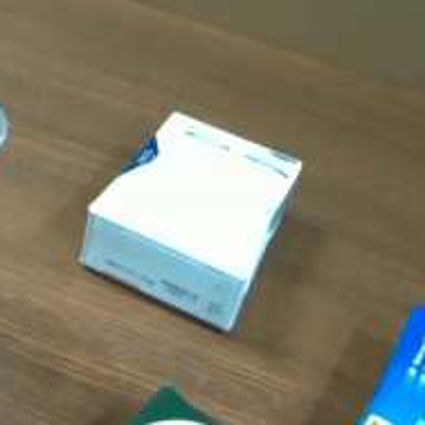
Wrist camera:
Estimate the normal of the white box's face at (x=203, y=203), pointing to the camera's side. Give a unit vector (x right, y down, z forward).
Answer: x=0.24, y=-0.73, z=-0.64
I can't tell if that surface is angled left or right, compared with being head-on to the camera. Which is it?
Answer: right
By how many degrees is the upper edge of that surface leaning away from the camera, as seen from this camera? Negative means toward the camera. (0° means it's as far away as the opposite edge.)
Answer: 49
